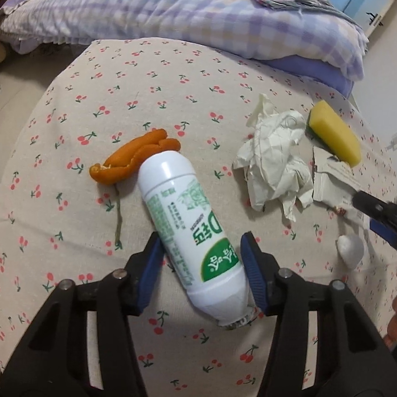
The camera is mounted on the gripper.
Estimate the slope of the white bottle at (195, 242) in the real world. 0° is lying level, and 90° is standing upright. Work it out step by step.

Ends: upper (159, 152); lower (236, 328)
Axis, lower to upper (right, down, forward): x=-0.39, y=-0.90, z=0.18
Up: x=0.21, y=-0.33, z=-0.92
Result: 3 deg

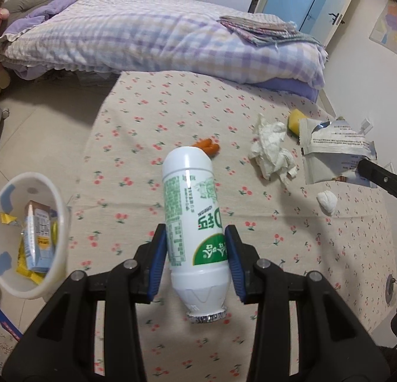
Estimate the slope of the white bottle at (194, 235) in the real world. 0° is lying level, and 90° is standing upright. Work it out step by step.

Ends: lower (205, 322); upper (184, 146)
Axis, upper to lower (right, down, forward): x=0.12, y=0.93, z=-0.34
Up: x=0.21, y=-0.43, z=-0.88
Result: 5 deg

